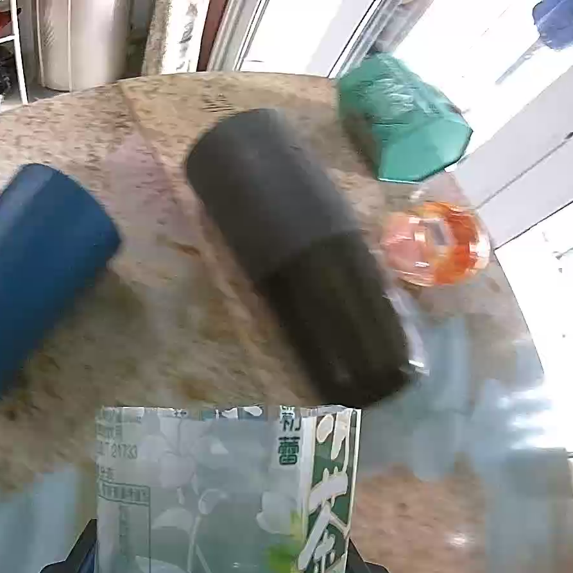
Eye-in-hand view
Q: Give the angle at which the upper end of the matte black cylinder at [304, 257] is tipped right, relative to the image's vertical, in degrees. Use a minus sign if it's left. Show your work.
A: Ends: upper [215, 122]; lower [377, 402]
Result: -30
